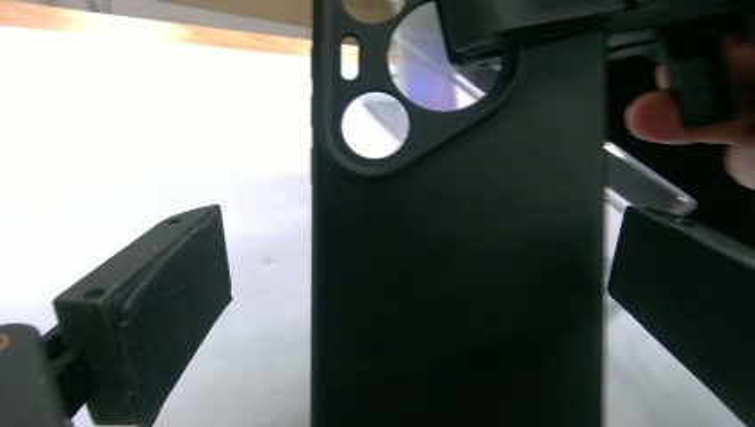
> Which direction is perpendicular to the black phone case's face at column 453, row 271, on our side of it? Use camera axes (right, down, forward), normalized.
(0.00, 0.09, -1.00)
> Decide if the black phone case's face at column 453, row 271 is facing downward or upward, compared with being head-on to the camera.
Down
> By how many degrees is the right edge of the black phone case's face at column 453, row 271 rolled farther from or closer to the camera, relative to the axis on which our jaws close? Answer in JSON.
{"direction": "none", "degrees": 0}
